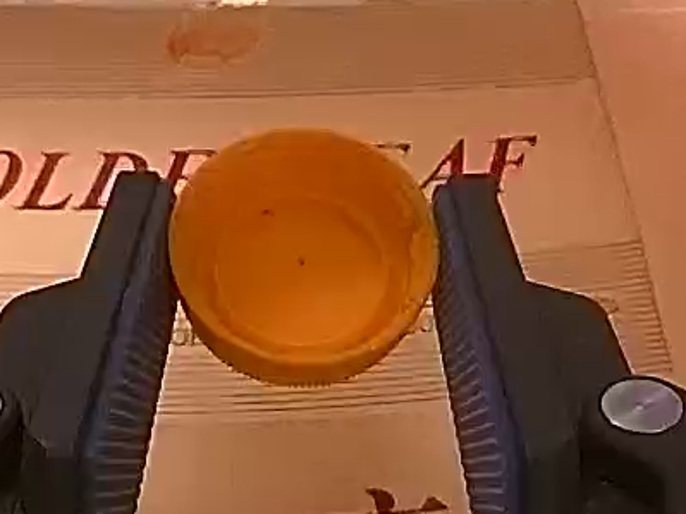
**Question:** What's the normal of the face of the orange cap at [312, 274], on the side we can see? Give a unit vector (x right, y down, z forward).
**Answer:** x=0.10, y=-0.30, z=-0.95

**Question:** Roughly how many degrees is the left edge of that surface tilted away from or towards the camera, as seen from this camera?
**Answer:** towards the camera by 5°

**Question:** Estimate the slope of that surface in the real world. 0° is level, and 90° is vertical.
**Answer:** 7°

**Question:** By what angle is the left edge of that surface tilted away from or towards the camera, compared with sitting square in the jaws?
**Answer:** towards the camera by 4°

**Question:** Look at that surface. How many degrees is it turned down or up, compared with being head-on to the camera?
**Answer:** up by 17°

